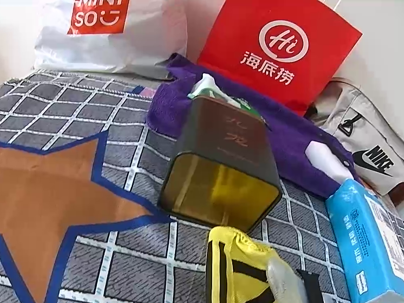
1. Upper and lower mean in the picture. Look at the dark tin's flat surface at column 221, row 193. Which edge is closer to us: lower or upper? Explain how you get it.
Normal (right, down, forward): [-0.08, 0.53, -0.84]
Result: the upper edge
